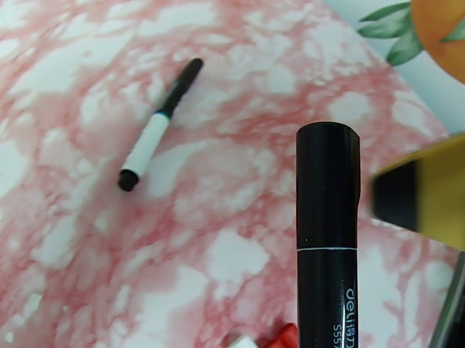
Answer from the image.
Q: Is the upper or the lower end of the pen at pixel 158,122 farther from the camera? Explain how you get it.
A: Ends: lower 123,190; upper 200,58
Axis, upper to lower (right, down, forward): (-0.25, 0.77, -0.59)
Result: upper
